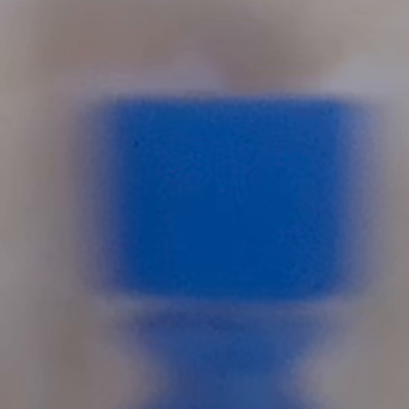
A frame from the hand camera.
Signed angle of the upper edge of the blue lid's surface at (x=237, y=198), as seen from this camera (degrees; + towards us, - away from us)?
1

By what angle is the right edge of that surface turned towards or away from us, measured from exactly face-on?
away from us by 2°

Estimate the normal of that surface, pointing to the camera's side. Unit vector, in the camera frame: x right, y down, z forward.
x=0.00, y=0.01, z=-1.00

